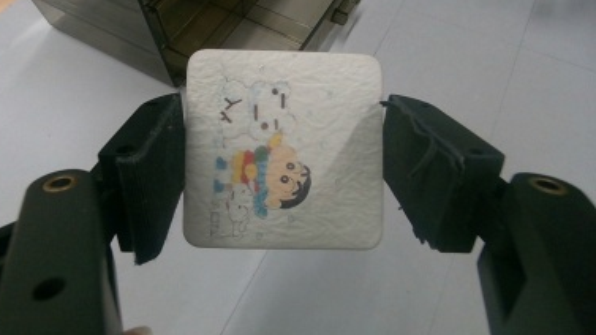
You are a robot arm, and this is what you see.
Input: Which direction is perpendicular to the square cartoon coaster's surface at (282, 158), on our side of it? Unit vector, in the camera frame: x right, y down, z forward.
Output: x=0.13, y=-0.08, z=-0.99
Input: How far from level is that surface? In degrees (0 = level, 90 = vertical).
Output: 21 deg.
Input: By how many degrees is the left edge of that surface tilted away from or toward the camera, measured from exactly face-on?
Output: Toward by 5 deg.
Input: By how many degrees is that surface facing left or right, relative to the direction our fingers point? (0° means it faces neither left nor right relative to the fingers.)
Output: Right by 1 deg.
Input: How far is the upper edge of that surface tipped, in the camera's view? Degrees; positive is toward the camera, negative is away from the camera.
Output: -6
